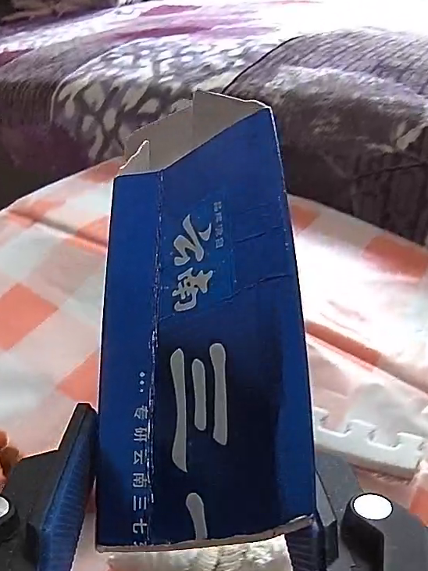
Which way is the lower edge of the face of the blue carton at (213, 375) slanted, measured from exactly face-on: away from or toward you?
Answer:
Toward.
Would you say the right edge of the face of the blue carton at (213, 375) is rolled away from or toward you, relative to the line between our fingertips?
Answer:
Toward.
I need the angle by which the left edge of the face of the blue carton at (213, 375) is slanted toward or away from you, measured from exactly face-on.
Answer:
Away by 28 degrees.
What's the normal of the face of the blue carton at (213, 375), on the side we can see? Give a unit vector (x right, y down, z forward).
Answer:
[-0.46, -0.36, -0.81]
